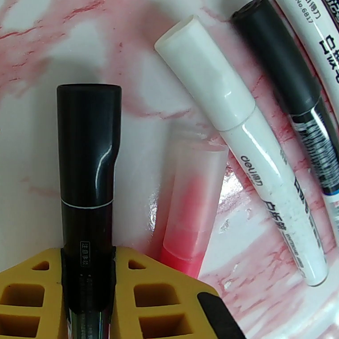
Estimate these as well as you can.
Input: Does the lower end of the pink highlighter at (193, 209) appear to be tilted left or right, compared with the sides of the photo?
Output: left
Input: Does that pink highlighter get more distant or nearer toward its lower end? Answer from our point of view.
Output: more distant
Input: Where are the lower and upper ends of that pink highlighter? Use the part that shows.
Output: (179, 275) and (203, 140)
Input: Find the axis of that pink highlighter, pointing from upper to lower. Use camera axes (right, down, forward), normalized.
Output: x=-0.11, y=0.97, z=0.19
